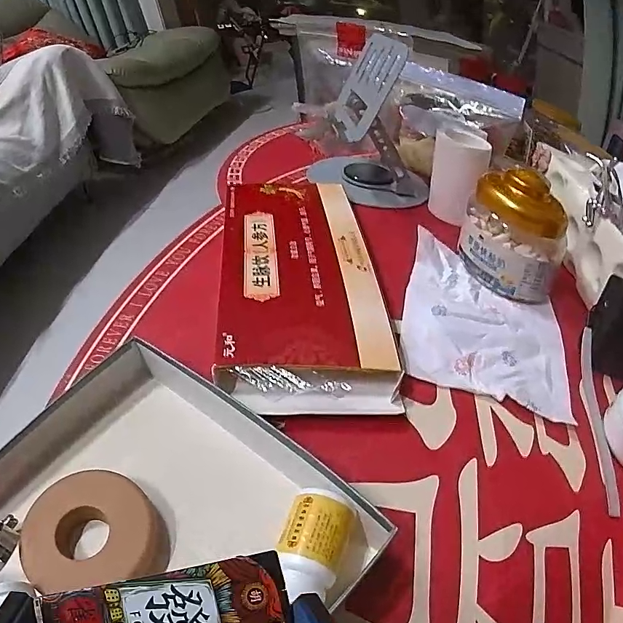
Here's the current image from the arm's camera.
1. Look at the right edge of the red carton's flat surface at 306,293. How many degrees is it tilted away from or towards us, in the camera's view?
away by 2°
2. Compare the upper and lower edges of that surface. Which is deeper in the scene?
upper
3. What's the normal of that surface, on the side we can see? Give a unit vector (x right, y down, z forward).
x=0.04, y=-0.75, z=-0.66
